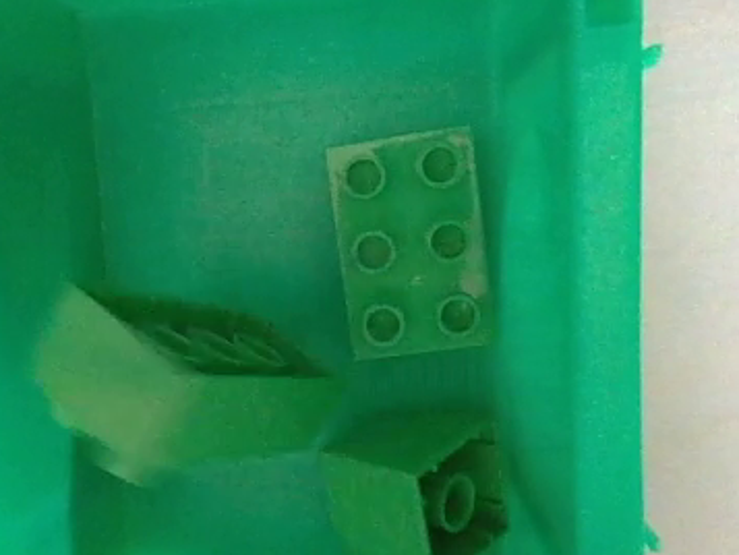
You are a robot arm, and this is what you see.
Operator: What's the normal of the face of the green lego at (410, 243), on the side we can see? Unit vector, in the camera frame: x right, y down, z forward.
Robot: [-0.07, 0.08, -0.99]
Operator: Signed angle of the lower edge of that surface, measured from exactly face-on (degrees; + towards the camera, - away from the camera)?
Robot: -2
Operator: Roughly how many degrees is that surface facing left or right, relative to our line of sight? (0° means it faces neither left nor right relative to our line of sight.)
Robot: Left by 1 degree.
